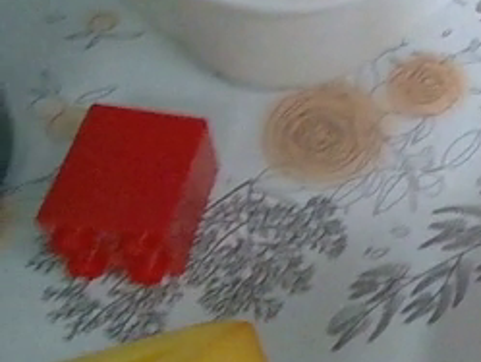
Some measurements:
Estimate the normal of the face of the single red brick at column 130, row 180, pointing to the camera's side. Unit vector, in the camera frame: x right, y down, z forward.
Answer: x=-0.09, y=-0.45, z=-0.89
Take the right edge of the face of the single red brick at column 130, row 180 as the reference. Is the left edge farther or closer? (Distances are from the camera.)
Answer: farther
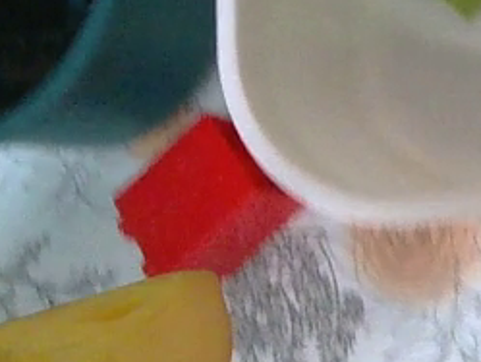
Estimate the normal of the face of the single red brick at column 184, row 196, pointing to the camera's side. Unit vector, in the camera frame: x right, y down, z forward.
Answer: x=-0.56, y=-0.09, z=-0.83
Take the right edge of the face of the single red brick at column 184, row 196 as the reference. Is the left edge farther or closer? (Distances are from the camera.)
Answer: farther
